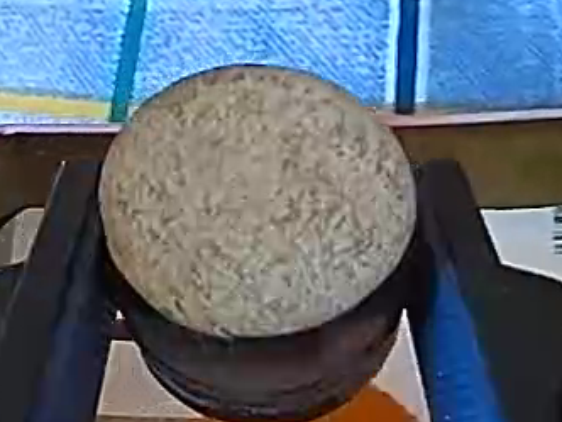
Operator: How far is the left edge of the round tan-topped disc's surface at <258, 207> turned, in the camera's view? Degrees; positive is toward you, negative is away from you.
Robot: -4
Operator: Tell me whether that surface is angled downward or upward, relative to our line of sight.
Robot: Upward
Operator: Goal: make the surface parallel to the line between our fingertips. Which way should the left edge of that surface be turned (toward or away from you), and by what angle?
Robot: Turn it toward me by 4°
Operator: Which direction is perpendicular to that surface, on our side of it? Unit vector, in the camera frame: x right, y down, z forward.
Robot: x=-0.05, y=-0.43, z=-0.90
